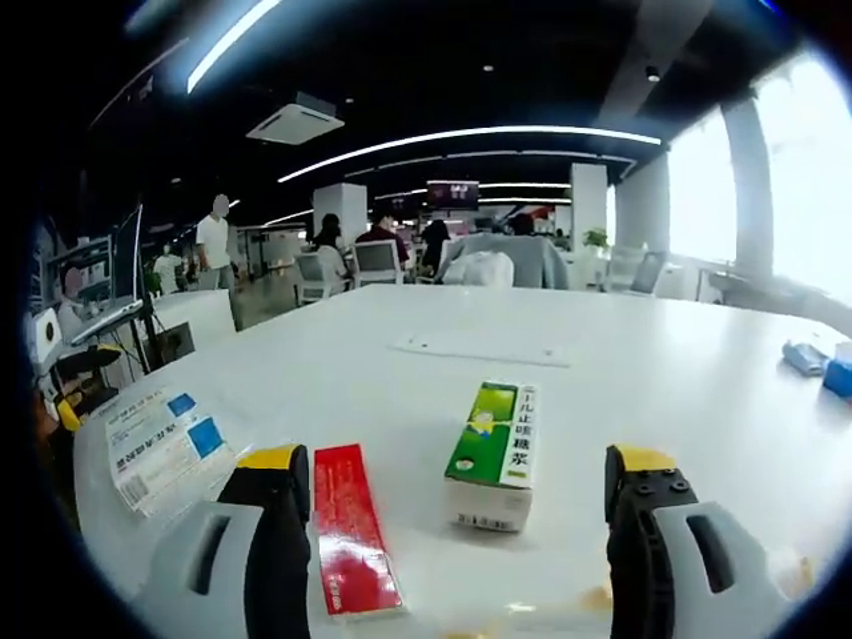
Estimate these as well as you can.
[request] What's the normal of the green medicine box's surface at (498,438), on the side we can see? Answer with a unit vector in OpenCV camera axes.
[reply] (-0.05, -0.95, -0.30)
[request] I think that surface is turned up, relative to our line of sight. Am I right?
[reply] yep
